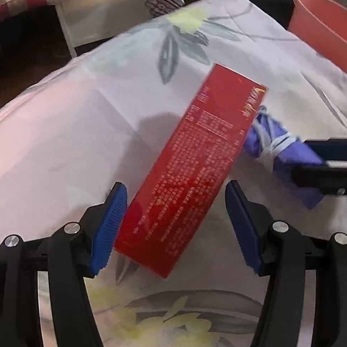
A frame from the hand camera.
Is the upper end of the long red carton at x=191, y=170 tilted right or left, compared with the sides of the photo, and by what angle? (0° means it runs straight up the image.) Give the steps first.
Ends: upper x=240, y=73; lower x=139, y=264
Result: 28 deg right
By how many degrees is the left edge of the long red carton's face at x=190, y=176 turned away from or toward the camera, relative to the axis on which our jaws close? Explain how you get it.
Normal (right, down, forward): x=-0.05, y=-0.09, z=-0.99
Line between the fingertips: x=1.00, y=0.01, z=0.00
Result: 3 deg away
